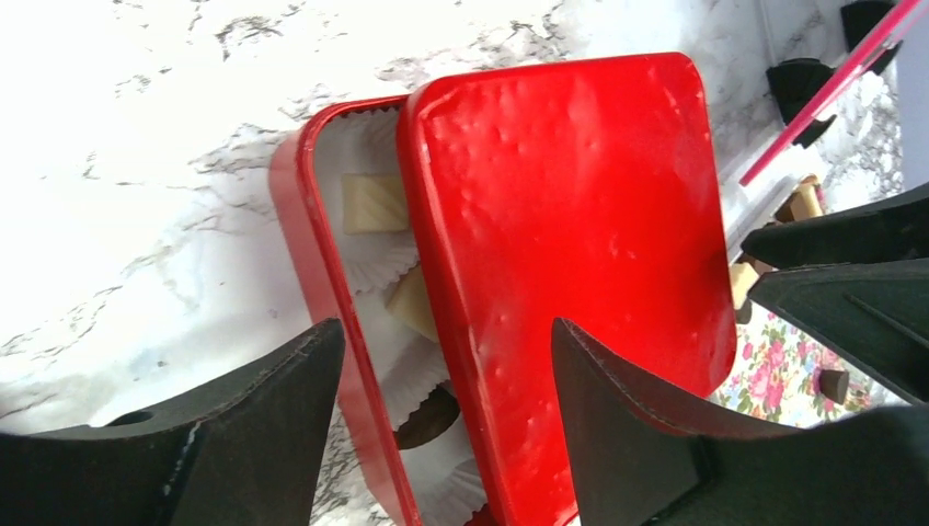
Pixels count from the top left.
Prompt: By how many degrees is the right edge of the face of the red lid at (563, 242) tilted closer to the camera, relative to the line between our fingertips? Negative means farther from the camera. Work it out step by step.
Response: Normal (right, down, forward): (0.54, 0.03, -0.84)
Line between the fingertips: (1.00, 0.00, 0.00)
Result: -32

